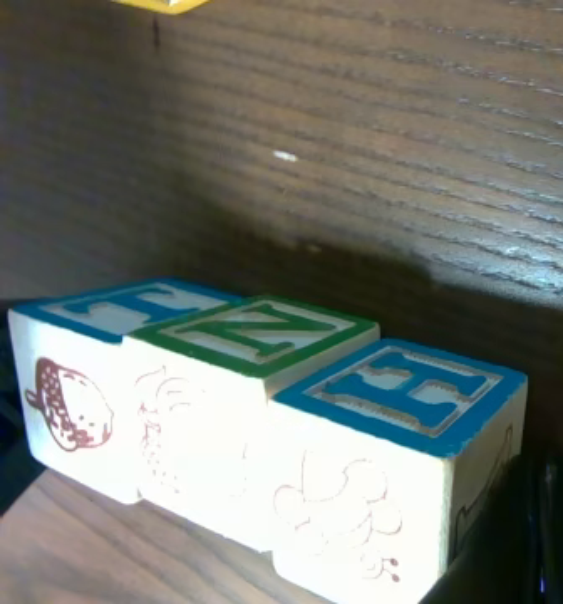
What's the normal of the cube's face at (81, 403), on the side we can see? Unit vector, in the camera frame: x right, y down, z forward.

x=-0.70, y=0.24, z=-0.67

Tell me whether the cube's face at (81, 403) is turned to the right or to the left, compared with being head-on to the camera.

To the left.

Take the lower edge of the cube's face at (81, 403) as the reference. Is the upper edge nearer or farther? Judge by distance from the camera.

Nearer.

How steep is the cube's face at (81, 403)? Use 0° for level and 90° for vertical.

0 deg.

